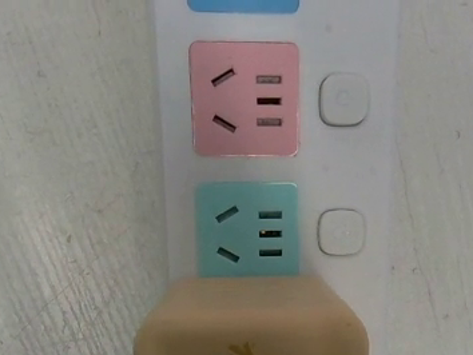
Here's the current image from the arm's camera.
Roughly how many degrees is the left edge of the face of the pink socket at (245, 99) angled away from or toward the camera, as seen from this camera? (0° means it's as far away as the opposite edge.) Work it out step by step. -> Normal (right, down, forward): [0.04, 0.02, -1.00]
Result: toward the camera by 3°
